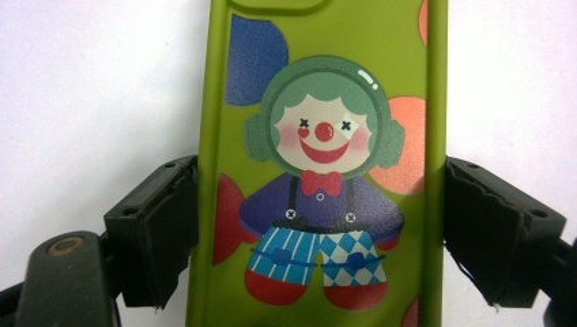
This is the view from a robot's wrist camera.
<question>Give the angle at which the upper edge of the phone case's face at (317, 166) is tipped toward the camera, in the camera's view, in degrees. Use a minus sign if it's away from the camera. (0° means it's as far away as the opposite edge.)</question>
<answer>-3</answer>
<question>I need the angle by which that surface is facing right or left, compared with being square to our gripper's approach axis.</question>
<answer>1° left.</answer>
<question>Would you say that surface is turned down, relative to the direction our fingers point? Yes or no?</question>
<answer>No.</answer>
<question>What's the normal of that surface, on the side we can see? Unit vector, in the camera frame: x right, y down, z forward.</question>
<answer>(-0.02, -0.07, -1.00)</answer>
